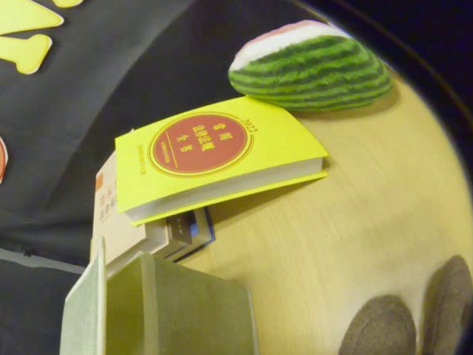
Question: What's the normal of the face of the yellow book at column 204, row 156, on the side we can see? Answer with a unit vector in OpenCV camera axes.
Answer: (-0.13, -0.63, -0.77)

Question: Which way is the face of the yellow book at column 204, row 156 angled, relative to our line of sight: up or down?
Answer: Up

